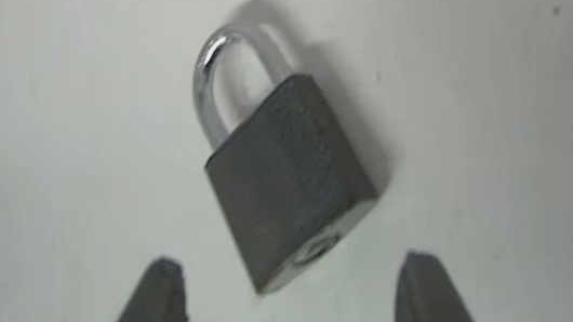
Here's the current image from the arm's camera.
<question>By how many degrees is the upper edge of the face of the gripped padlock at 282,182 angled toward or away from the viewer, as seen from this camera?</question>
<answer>Toward by 6 deg.</answer>
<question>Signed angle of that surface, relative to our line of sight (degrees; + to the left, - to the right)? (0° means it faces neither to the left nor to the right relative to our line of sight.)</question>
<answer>45</answer>
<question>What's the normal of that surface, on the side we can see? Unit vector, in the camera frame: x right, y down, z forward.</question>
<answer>(-0.70, 0.05, -0.71)</answer>
